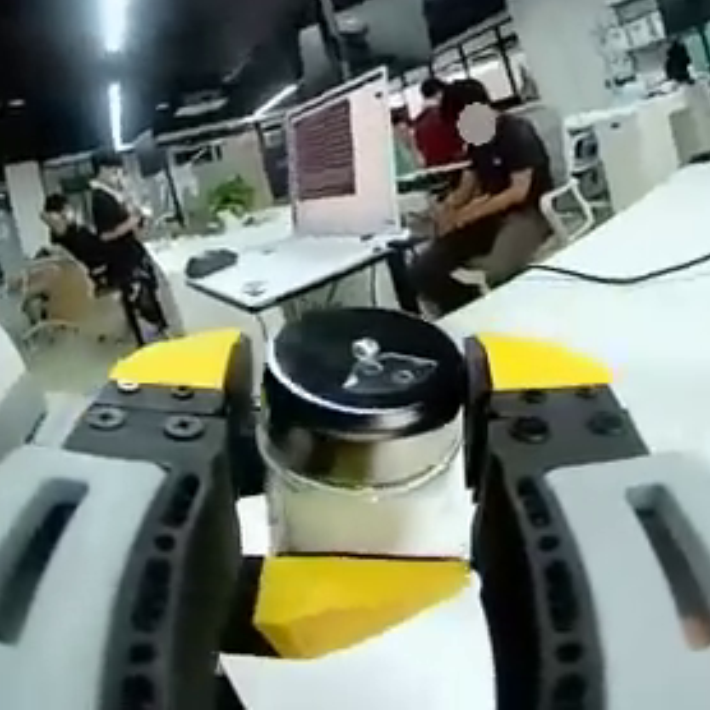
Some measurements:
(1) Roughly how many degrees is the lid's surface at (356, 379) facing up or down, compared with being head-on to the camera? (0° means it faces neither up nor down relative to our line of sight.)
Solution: Up by 50 degrees.
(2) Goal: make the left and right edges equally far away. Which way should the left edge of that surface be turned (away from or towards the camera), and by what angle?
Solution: Turn it away from the camera by 2 degrees.
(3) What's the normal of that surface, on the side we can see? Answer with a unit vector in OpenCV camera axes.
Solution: (0.02, -0.79, -0.61)
